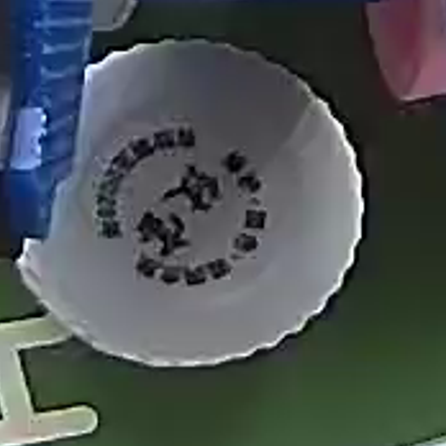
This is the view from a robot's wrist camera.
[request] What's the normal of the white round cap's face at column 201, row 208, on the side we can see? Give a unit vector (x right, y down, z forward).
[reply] [0.20, -0.02, -0.98]
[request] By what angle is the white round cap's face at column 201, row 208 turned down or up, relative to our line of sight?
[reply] up by 2 degrees
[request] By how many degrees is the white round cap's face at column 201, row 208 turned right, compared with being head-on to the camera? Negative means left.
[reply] 11
